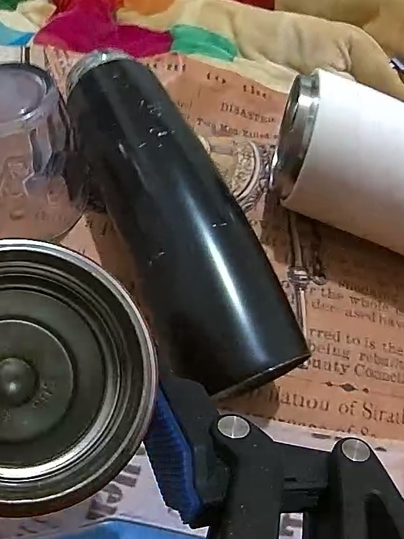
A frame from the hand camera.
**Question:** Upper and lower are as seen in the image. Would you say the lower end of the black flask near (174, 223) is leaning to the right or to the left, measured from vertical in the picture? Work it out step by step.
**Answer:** Ends: lower (249, 393); upper (82, 61)
Result: Right

